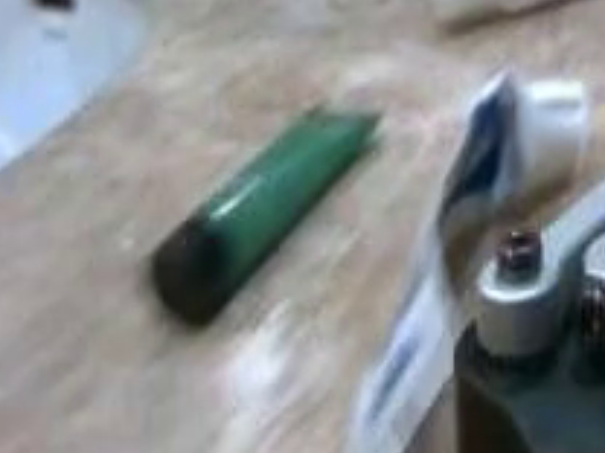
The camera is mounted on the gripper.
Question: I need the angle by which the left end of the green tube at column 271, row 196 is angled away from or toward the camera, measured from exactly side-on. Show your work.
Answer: Ends: left column 161, row 300; right column 370, row 102
Axis, right to left (right, down, forward): (-0.59, 0.47, -0.66)
Result: toward the camera by 41°

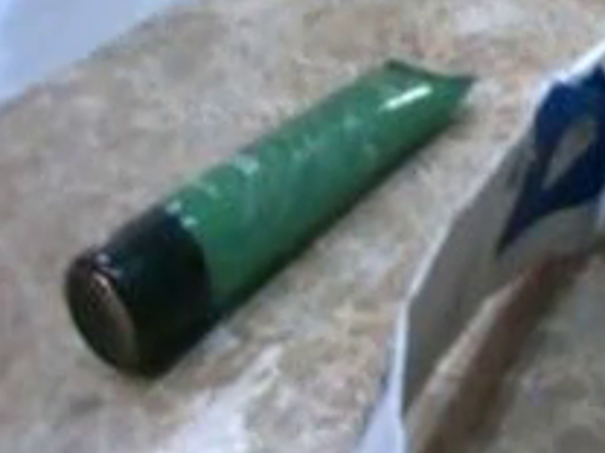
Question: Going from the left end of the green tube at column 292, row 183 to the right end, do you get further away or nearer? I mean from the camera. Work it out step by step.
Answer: Ends: right column 459, row 58; left column 83, row 338
Axis, left to right (right, down, forward): (0.72, -0.48, 0.49)
Result: further away

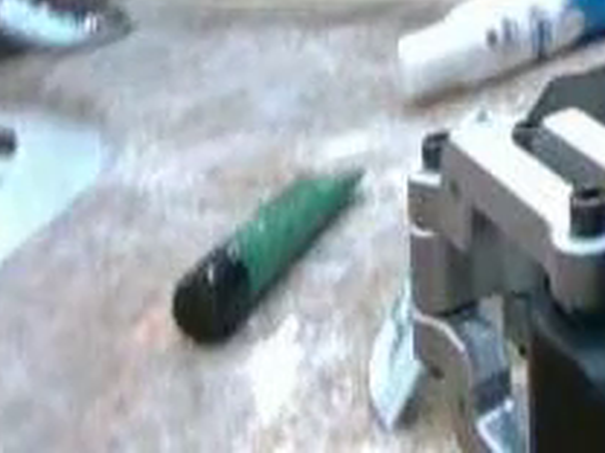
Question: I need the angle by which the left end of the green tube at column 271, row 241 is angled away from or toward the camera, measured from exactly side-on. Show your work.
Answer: Ends: left column 179, row 327; right column 354, row 164
Axis, right to left (right, down, forward): (-0.54, 0.40, -0.74)
Result: toward the camera by 47°

